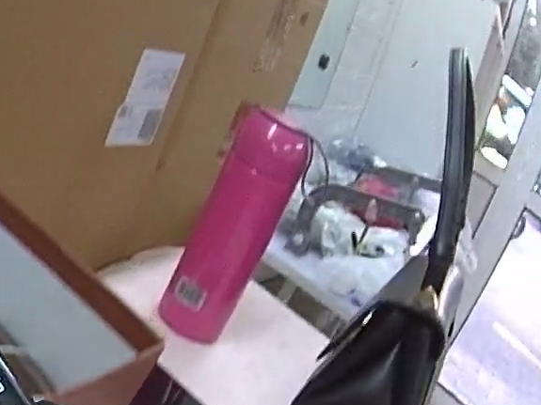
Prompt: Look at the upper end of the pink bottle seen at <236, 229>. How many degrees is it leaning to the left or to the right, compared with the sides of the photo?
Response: to the right by 26°

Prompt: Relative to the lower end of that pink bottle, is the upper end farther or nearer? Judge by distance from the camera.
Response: nearer

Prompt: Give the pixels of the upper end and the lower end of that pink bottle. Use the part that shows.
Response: <285, 121> and <181, 334>

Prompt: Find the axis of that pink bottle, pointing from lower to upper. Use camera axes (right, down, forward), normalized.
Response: x=0.45, y=-0.86, z=-0.25

